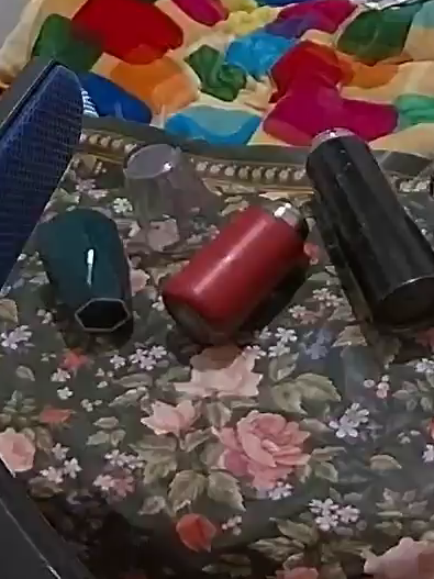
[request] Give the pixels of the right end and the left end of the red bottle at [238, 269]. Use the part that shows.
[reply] [297, 210] and [179, 326]
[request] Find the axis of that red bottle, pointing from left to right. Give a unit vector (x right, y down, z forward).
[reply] (0.64, -0.66, 0.38)
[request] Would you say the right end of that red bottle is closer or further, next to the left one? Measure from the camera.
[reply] further
